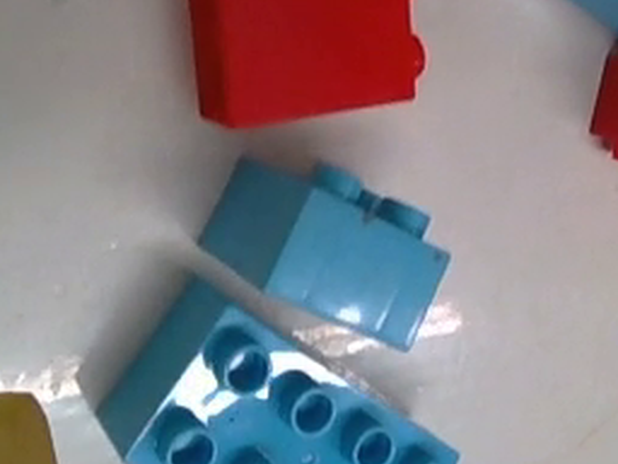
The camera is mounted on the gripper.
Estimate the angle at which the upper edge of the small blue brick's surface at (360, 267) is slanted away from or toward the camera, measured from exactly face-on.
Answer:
17° toward
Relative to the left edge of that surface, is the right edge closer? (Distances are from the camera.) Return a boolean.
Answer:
false
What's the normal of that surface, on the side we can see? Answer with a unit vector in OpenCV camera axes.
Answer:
x=0.41, y=0.23, z=-0.88
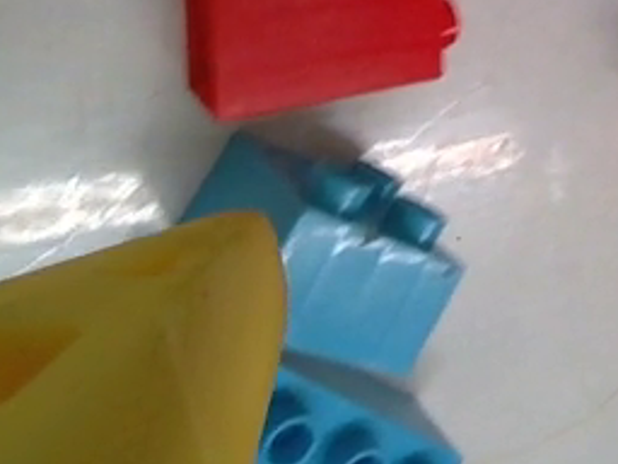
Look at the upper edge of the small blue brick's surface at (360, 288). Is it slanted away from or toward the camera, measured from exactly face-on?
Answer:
toward
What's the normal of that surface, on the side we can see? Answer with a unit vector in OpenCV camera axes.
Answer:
x=0.37, y=0.42, z=-0.83
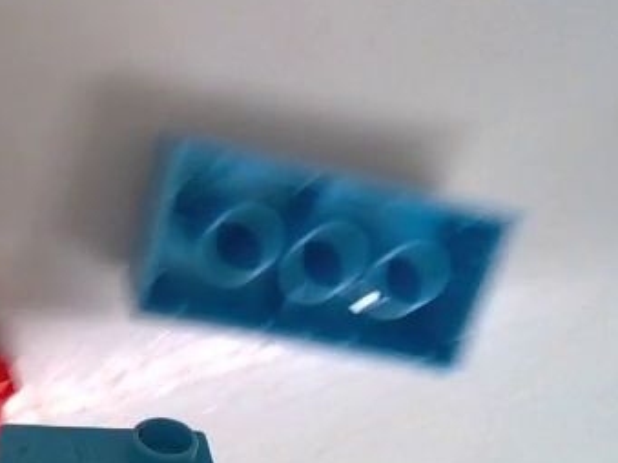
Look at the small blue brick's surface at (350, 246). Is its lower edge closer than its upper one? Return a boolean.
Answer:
false
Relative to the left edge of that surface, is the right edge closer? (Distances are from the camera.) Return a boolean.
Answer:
false
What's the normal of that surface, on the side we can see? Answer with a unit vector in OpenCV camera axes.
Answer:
x=0.34, y=0.19, z=-0.92
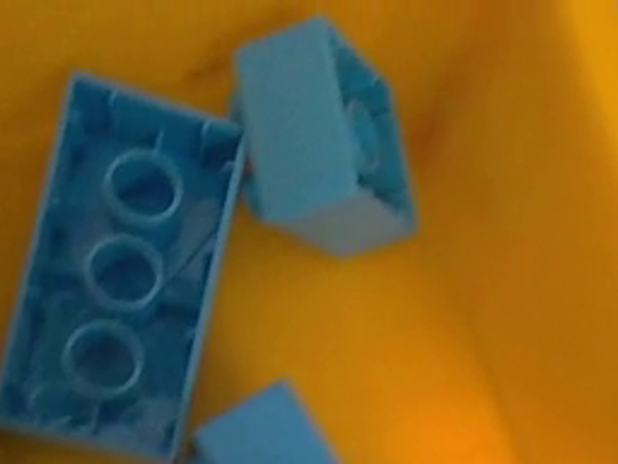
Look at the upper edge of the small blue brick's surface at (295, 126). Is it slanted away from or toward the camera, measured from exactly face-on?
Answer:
away
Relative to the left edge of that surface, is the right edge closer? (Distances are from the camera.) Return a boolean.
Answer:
true
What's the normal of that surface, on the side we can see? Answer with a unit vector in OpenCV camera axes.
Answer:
x=-0.36, y=-0.23, z=-0.91
